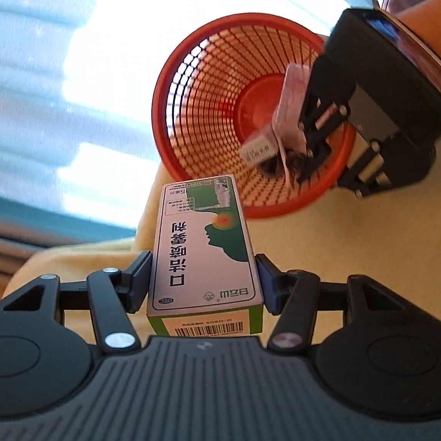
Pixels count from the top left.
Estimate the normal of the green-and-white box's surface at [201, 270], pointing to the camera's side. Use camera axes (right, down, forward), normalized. (-0.10, -0.66, -0.74)
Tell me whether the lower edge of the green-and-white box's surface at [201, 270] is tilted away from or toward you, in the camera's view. Toward me
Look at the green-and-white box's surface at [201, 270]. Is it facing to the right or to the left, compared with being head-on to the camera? To the left
